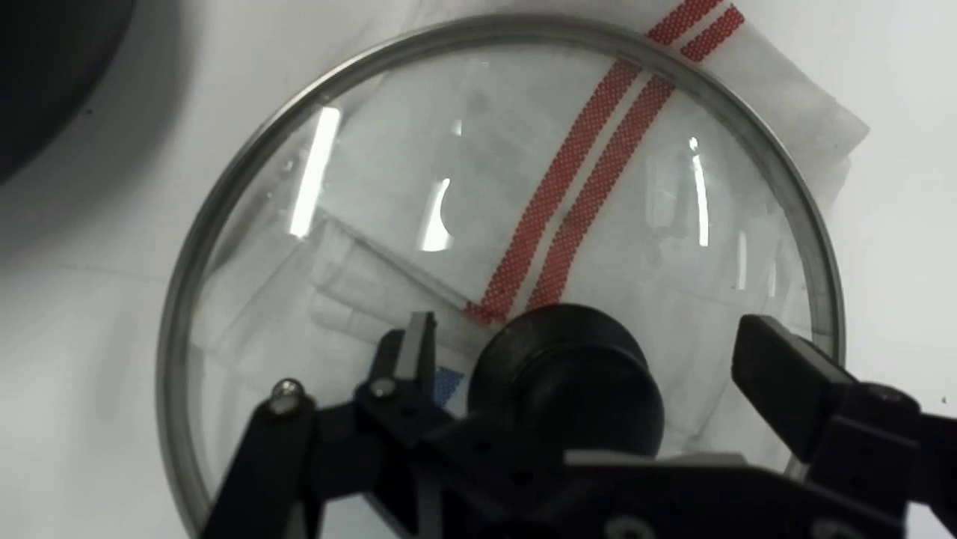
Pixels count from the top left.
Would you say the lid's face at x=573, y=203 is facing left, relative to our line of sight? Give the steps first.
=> Normal (right, down, forward): (0.25, -0.07, -0.97)
Result: no
